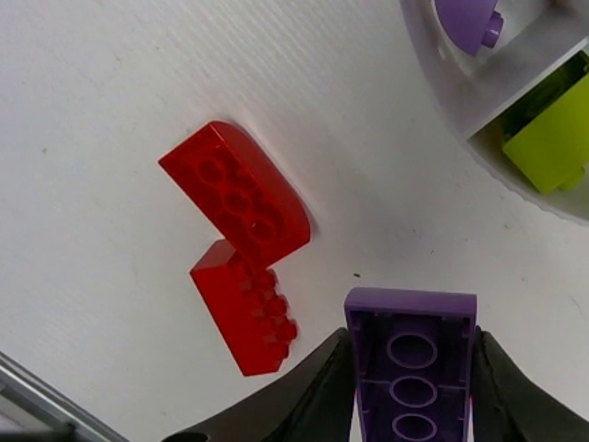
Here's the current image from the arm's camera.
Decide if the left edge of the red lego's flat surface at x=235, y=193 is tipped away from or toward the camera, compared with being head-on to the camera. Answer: Away from the camera.
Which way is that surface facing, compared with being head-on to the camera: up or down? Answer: Down.
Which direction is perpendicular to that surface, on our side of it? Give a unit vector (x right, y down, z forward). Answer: x=-0.27, y=0.43, z=-0.86
